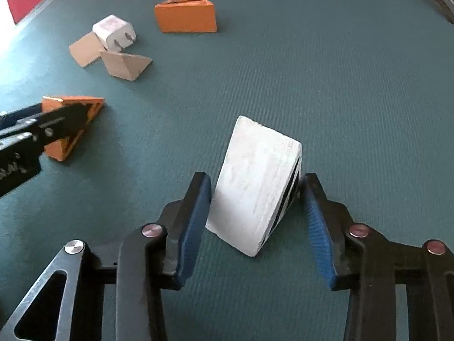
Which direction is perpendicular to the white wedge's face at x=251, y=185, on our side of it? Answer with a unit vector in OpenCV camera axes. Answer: (-0.52, 0.16, -0.84)
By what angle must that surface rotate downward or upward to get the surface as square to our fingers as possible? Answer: Turn it 17 degrees down.
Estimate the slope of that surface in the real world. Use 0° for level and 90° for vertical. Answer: 44 degrees.
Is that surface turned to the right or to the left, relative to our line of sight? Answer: Left.
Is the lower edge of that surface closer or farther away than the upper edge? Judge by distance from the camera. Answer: Farther away.
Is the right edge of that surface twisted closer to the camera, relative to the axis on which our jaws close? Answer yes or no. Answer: Yes.
